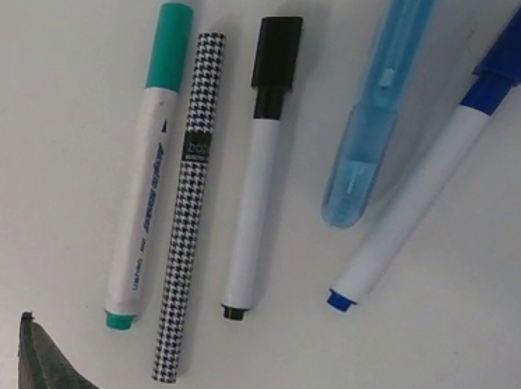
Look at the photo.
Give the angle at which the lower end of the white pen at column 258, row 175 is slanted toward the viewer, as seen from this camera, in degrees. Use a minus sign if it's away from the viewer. 0
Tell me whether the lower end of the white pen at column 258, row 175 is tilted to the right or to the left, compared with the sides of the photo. Left
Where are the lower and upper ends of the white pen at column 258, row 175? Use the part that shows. column 235, row 320 and column 282, row 17
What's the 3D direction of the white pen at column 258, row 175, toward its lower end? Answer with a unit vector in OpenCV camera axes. x=-0.12, y=0.99, z=0.03
